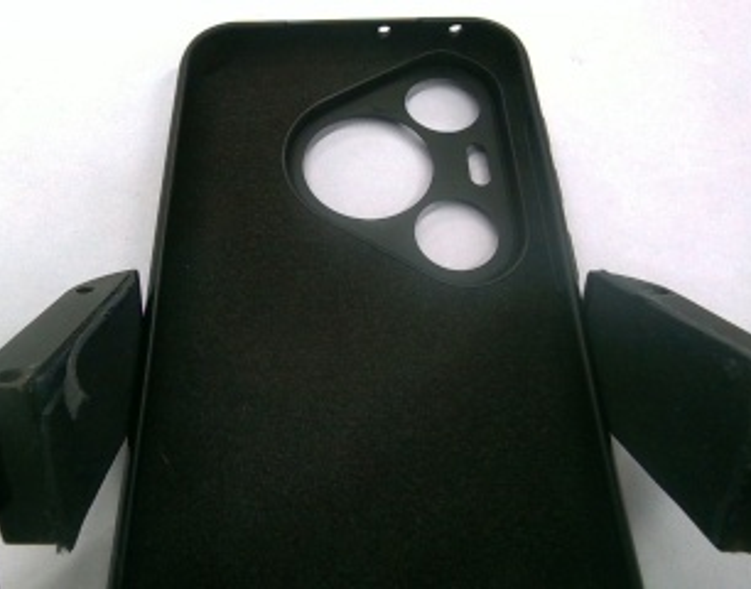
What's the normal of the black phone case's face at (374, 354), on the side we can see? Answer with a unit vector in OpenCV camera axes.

x=0.11, y=-0.42, z=-0.90

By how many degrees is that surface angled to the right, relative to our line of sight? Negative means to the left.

7

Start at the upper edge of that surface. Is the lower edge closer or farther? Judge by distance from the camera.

closer

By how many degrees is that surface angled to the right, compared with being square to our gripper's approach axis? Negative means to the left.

-1

